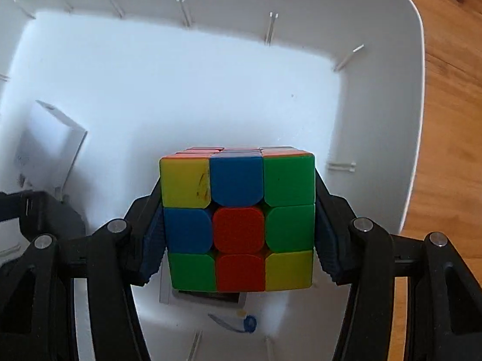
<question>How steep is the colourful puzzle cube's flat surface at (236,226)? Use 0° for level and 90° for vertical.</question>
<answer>6°</answer>
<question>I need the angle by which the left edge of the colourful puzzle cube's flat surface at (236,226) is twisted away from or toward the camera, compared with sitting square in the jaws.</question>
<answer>away from the camera by 2°</answer>
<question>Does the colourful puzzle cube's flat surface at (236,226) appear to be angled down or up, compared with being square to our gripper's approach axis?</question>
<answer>up</answer>
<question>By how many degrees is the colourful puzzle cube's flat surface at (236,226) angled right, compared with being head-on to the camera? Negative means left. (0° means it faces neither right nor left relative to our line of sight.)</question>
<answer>-3</answer>
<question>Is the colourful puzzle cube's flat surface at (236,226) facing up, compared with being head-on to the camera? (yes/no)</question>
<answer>no</answer>
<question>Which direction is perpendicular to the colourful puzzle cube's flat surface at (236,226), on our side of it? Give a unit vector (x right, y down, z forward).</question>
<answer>x=-0.03, y=0.18, z=-0.98</answer>
